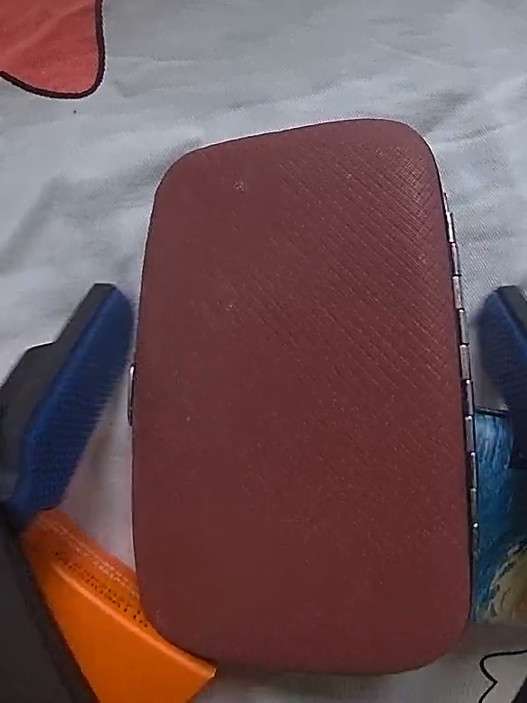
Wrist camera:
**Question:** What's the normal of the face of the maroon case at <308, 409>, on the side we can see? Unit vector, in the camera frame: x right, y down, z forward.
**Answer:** x=-0.34, y=-0.12, z=-0.93

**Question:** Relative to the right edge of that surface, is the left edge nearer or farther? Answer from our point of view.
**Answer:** farther

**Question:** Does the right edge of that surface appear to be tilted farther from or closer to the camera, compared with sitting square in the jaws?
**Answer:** closer to the camera

